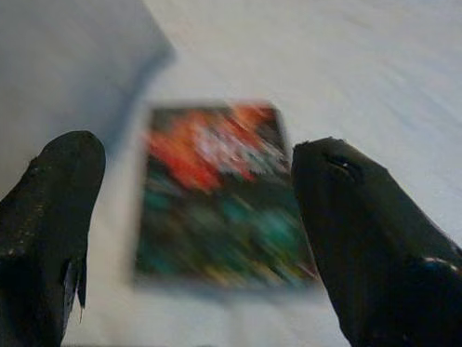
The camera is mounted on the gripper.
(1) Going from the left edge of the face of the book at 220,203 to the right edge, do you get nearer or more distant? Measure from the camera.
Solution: More distant.
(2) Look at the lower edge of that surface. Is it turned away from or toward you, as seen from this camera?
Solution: Toward me.
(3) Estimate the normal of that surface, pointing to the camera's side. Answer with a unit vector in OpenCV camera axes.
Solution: [0.16, -0.64, -0.75]
